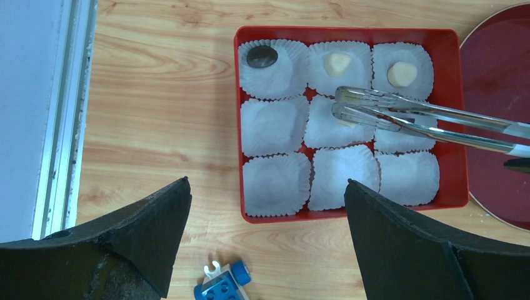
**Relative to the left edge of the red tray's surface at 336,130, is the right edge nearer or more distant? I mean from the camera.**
More distant

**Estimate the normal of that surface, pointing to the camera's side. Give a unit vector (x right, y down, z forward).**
(0.11, -0.06, -0.99)

